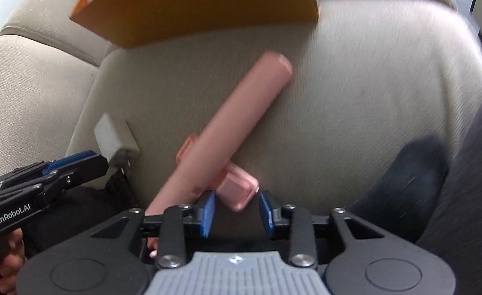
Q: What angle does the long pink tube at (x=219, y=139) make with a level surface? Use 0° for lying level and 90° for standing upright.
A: 4 deg
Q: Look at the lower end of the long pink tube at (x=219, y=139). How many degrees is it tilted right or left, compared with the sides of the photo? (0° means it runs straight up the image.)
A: Left by 39 deg
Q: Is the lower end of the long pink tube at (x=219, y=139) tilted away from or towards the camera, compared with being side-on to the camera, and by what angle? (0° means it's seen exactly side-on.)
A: Towards by 1 deg
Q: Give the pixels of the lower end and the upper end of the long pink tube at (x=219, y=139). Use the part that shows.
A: (x=155, y=221) and (x=286, y=58)
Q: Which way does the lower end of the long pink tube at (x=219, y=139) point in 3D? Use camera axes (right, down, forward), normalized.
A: x=-0.62, y=0.78, z=-0.05
